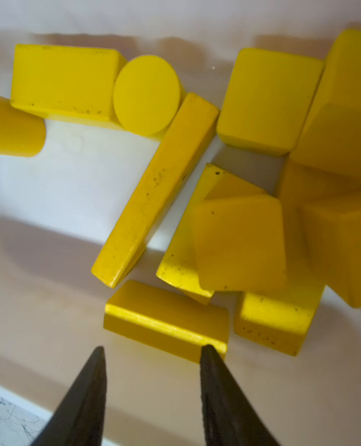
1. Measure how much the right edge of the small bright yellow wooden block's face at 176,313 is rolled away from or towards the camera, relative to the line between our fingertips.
Away by 6 degrees.
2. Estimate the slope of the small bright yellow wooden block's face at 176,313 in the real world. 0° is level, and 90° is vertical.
84 degrees.
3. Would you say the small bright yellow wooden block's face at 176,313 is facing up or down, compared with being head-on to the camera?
Up.
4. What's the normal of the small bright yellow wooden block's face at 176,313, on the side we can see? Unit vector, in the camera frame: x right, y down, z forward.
x=0.14, y=-0.94, z=-0.30
